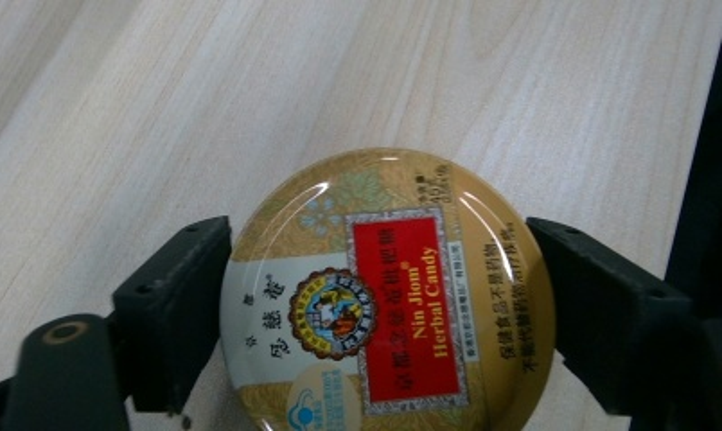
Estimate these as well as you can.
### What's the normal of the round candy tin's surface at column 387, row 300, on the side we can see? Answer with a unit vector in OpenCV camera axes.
x=0.06, y=-0.19, z=-0.98

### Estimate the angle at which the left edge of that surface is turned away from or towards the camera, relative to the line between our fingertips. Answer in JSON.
{"direction": "towards", "degrees": 1}

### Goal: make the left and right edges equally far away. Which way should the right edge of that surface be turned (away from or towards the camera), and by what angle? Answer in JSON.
{"turn": "towards", "degrees": 7}

